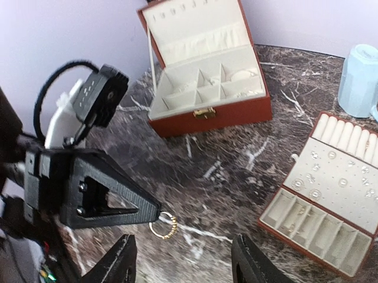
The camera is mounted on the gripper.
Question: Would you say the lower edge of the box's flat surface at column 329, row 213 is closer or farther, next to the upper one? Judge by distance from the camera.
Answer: closer

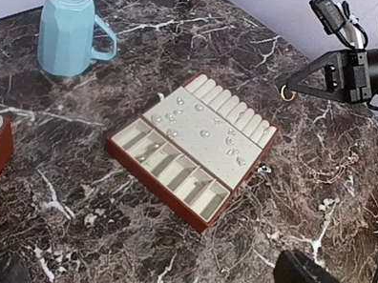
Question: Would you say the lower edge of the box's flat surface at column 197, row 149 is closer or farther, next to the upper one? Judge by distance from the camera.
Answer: closer

